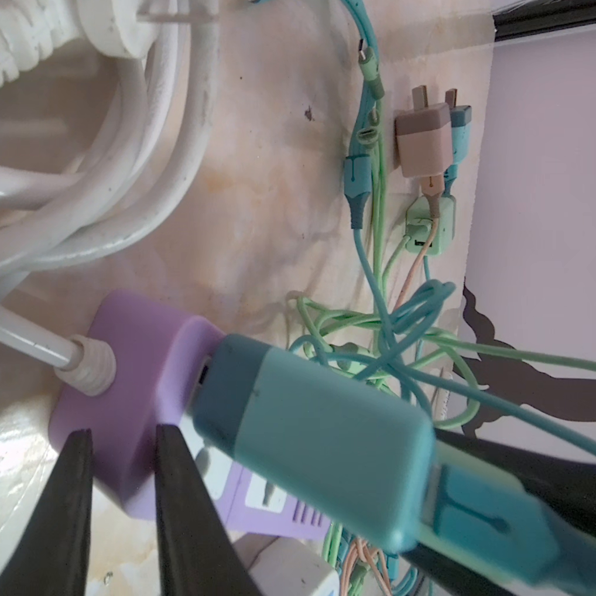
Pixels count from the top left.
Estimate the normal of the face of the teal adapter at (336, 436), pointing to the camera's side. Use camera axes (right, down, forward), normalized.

(-0.22, -0.35, -0.91)

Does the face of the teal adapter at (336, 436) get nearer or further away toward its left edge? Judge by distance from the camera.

further away

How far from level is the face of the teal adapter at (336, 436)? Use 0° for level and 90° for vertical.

85 degrees

